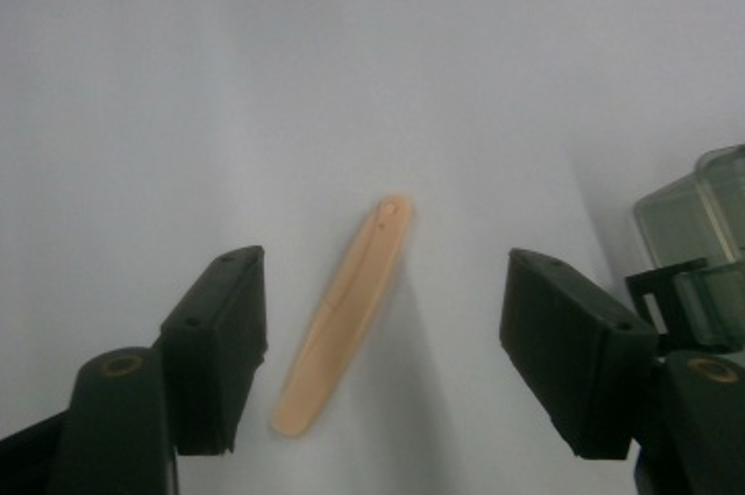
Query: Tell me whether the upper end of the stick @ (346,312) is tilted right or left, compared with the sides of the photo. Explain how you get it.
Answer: Ends: upper (402,195); lower (286,436)
Result: right
